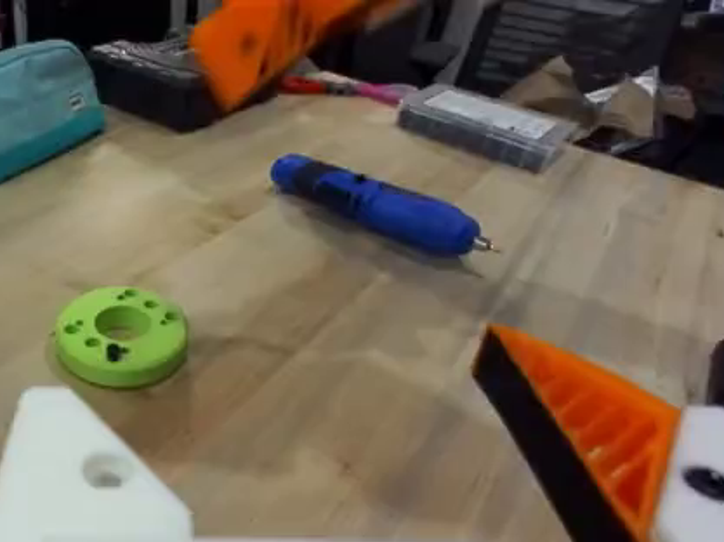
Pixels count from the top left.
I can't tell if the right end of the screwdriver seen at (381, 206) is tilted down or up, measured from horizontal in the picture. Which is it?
Down.

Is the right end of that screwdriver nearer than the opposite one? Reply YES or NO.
YES

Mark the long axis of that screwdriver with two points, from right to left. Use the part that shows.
(497, 251) and (273, 164)

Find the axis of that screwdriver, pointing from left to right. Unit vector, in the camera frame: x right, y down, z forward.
x=0.85, y=0.41, z=-0.33

